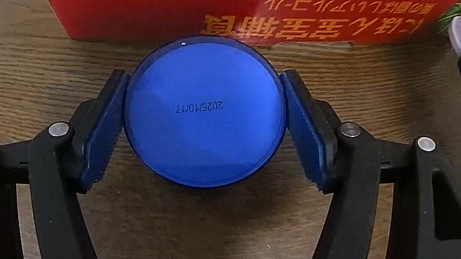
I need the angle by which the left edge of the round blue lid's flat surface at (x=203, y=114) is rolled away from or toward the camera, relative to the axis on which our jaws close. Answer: 0 deg.
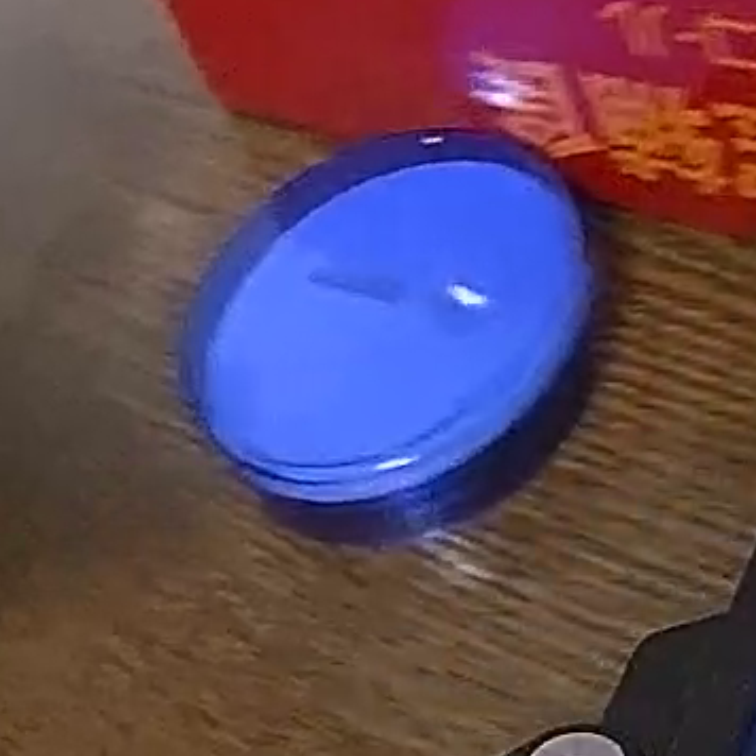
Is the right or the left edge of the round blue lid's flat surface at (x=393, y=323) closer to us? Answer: Right.
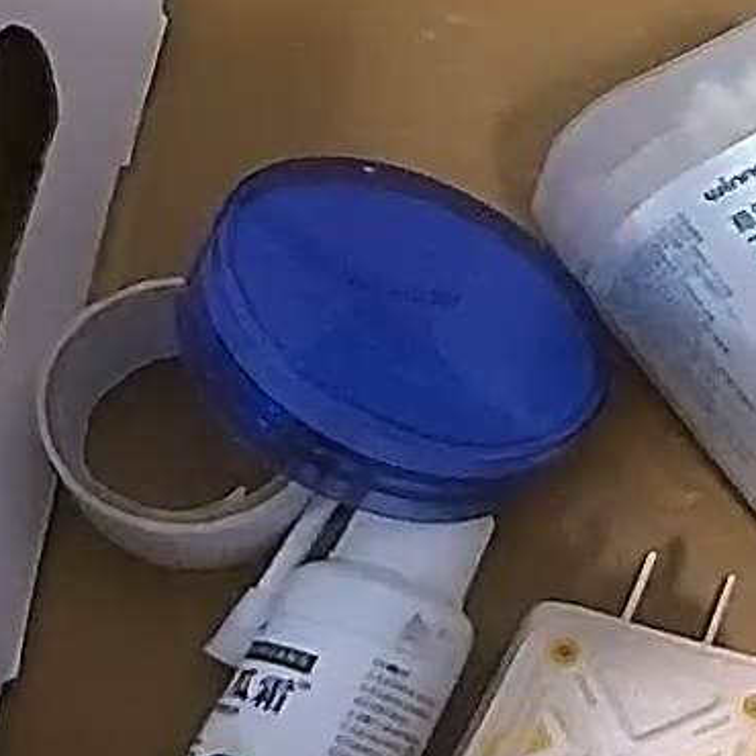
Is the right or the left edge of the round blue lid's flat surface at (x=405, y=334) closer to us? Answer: Left.
